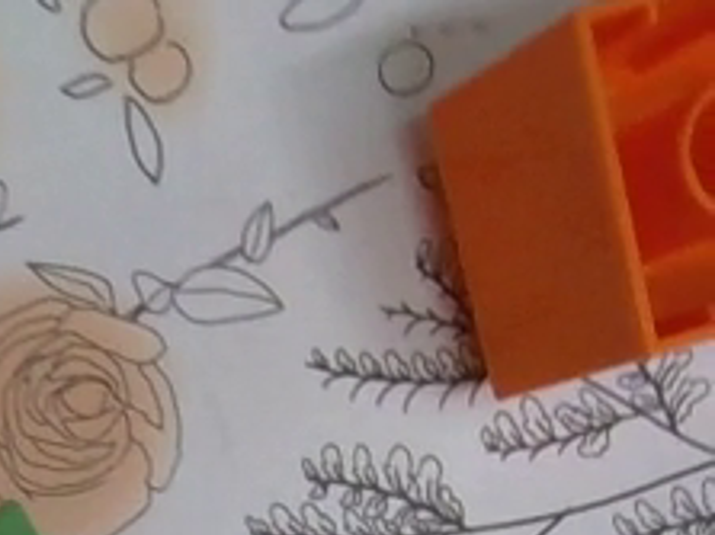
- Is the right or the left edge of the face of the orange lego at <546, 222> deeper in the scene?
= The left edge.
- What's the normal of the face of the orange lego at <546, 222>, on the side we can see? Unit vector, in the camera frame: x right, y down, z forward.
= x=-0.78, y=0.18, z=-0.60
